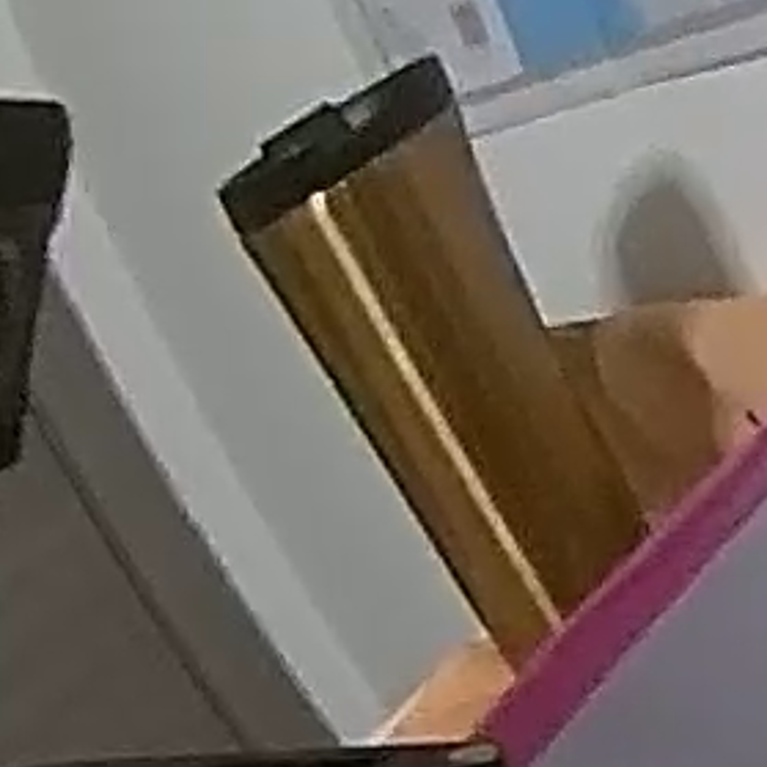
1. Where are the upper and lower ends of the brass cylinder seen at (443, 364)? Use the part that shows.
(316, 108) and (588, 613)
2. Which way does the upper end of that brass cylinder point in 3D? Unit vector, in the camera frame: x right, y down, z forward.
[-0.51, -0.81, -0.28]
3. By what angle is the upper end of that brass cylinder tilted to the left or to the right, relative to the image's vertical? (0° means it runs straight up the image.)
left by 28°
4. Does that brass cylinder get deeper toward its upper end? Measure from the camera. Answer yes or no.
no
